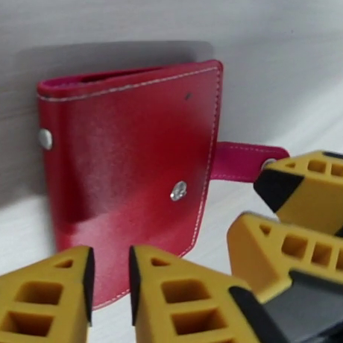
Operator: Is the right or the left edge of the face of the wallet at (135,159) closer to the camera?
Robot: left
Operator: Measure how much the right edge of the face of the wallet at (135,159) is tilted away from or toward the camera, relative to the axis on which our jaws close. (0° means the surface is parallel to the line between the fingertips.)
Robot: 31 deg away
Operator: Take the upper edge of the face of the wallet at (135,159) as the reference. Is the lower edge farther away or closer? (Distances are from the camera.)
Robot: farther away
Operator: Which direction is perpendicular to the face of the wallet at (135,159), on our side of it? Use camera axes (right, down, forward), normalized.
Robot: (0.69, 0.40, -0.61)
